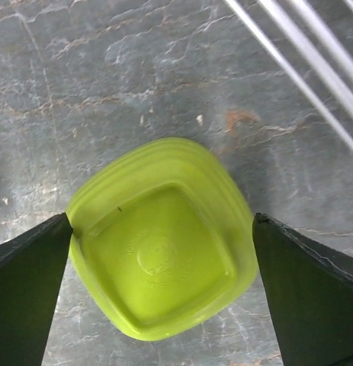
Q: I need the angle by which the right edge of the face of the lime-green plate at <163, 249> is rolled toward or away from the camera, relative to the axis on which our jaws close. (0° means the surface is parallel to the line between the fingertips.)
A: 5° away from the camera
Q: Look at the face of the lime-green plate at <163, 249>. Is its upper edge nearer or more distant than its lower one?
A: Nearer
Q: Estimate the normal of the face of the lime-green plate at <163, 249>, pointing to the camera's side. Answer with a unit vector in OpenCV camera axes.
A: x=0.11, y=0.11, z=-0.99
